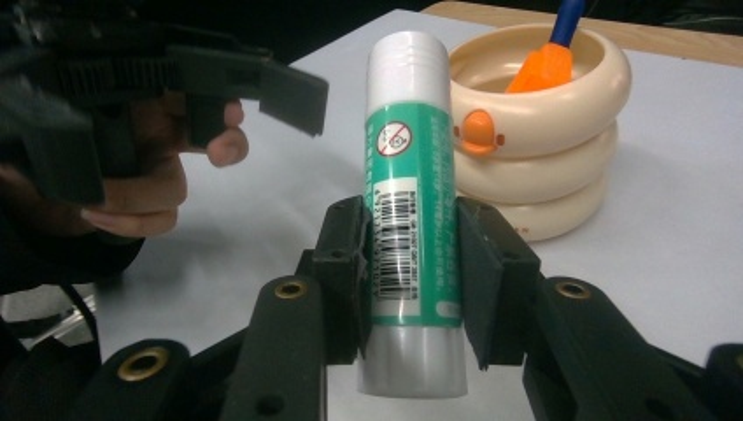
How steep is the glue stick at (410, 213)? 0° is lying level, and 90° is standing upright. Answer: 26°
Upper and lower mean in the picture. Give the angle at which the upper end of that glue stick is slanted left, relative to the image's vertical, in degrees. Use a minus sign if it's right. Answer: 3
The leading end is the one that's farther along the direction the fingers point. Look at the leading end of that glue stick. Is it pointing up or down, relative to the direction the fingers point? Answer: up
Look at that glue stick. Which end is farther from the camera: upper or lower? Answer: upper
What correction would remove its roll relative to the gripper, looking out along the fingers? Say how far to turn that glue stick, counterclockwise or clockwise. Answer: turn it clockwise by 1°
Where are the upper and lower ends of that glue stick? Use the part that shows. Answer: (400, 32) and (419, 397)
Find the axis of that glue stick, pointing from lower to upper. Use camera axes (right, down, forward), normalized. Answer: [-0.01, -0.94, 0.34]
